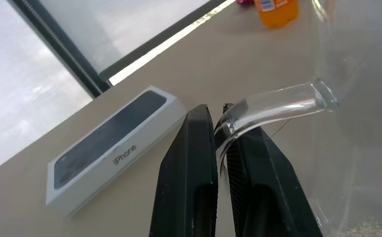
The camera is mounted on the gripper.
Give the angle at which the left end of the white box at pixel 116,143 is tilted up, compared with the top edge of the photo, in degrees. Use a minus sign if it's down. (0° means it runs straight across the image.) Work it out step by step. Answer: Ends: left 44,202; right 174,95
Result: -40
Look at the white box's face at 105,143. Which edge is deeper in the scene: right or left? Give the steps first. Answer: Normal (right, down, forward): x=-0.46, y=-0.71, z=-0.54
Result: left
